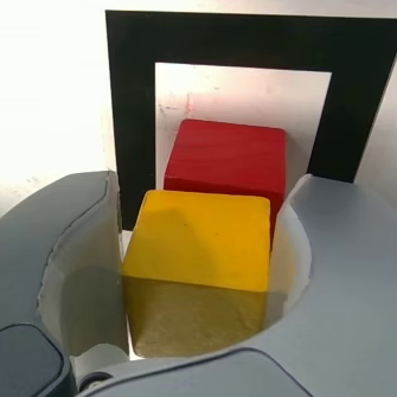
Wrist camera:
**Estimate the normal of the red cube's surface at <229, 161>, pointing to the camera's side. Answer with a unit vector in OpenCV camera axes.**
[0.06, -0.76, -0.64]

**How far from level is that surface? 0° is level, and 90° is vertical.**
89 degrees.

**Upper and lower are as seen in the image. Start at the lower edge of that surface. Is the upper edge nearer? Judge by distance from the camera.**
No.

